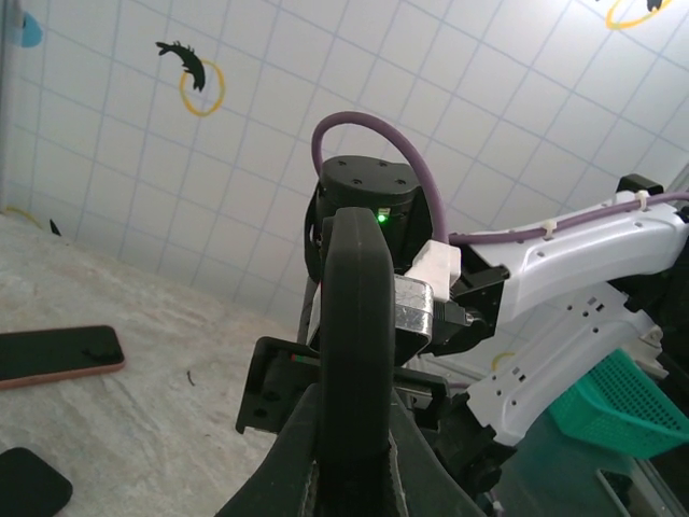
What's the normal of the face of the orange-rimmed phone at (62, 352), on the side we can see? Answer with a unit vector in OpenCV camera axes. (0.42, -0.81, -0.40)
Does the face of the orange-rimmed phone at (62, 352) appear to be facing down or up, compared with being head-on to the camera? up
